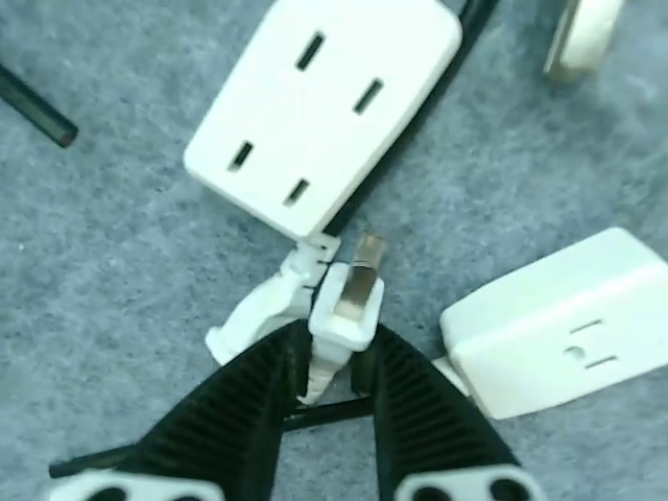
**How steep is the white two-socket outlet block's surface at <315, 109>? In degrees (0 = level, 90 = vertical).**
3°

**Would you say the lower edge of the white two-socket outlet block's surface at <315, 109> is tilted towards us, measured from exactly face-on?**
no

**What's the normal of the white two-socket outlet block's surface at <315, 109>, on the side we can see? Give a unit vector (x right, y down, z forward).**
[-0.08, 0.43, -0.90]

